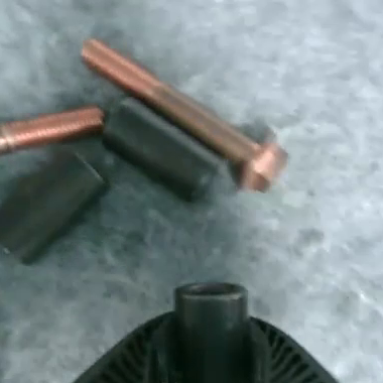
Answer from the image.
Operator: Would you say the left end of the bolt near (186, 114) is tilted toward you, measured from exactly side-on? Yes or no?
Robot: No.
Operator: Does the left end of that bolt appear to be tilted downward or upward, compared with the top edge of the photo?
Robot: Up.
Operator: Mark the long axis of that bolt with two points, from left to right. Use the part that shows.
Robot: (83, 45) and (278, 174)
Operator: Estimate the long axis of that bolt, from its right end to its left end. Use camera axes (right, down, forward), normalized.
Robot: x=-0.82, y=-0.54, z=0.20
